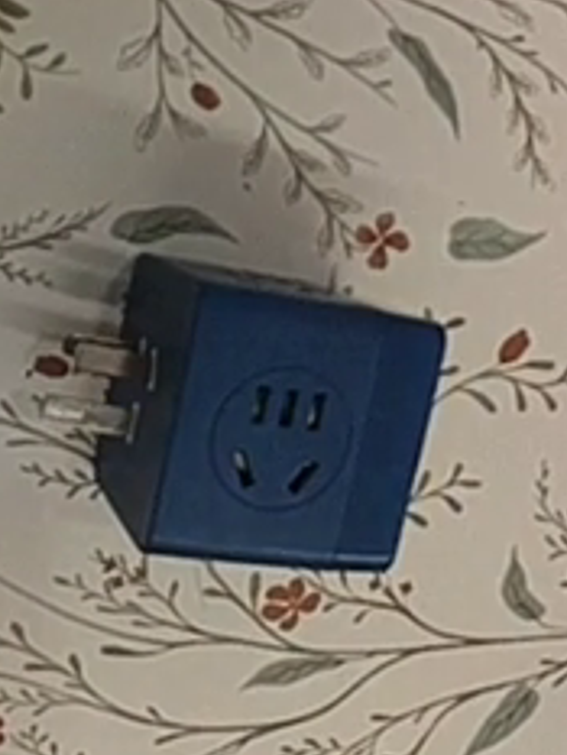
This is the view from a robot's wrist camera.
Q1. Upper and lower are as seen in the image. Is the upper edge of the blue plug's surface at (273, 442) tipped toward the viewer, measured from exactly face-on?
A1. yes

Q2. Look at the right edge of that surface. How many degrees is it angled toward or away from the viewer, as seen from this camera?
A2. 20° away

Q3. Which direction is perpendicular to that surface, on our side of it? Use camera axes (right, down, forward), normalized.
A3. x=0.35, y=0.19, z=-0.92

